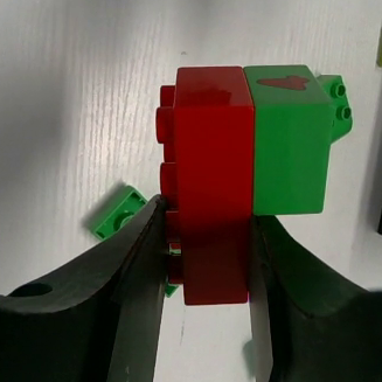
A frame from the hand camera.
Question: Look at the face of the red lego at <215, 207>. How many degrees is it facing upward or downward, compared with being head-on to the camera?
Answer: Down by 34°.

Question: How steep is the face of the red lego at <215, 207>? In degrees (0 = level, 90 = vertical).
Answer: 33°.

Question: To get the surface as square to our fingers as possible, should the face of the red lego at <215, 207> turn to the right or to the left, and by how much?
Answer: Turn it left by 3°.

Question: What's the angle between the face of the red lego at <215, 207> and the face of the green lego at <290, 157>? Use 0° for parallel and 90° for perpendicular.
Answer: 4°.

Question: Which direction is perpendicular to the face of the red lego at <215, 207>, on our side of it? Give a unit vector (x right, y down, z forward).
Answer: x=-0.02, y=0.53, z=-0.84

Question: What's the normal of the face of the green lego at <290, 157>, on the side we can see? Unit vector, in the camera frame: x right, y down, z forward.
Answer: x=0.03, y=0.51, z=-0.86

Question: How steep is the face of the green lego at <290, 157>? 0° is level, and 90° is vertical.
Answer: 29°.

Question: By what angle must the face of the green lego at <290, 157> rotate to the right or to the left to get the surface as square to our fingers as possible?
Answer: Turn it left by 7°.

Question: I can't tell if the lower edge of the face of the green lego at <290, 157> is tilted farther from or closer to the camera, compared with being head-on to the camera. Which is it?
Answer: Farther.

